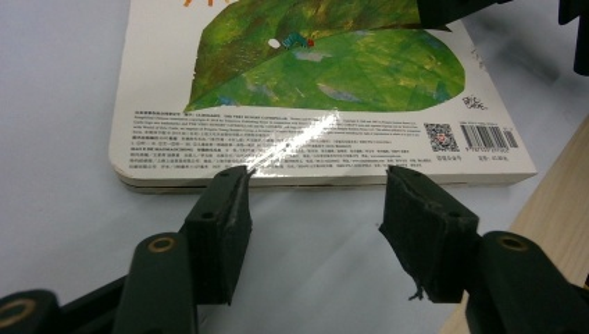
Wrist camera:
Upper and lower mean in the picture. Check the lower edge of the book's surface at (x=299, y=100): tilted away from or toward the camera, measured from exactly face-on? Toward the camera
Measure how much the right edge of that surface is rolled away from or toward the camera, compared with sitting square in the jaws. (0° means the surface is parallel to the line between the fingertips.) 13 degrees away from the camera
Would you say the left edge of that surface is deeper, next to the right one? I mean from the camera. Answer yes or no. No
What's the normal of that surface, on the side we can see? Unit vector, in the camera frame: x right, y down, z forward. (0.23, -0.42, -0.88)
